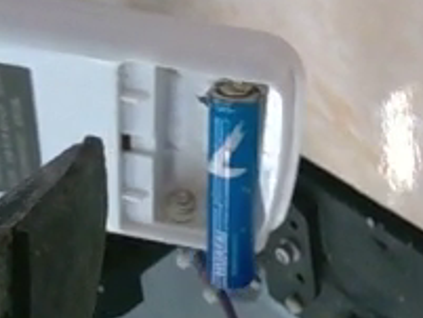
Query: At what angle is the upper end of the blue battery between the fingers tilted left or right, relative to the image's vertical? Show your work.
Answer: Ends: upper (235, 81); lower (229, 289)
Result: Right by 2°
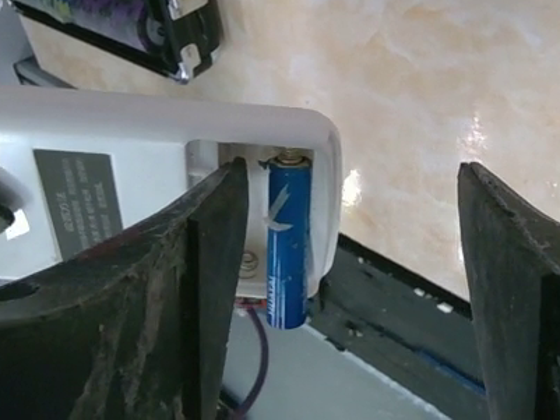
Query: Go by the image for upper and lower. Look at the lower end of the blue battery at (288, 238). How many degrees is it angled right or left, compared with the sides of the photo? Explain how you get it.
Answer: Ends: lower (285, 328); upper (291, 152)
Result: Left by 2°
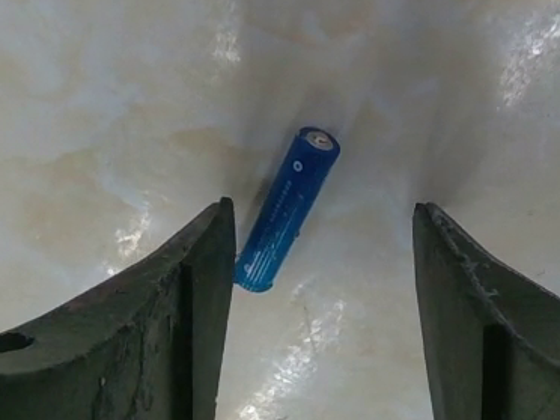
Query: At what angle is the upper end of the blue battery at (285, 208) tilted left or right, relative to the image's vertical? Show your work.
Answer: Ends: upper (323, 130); lower (246, 289)
Result: Right by 26°
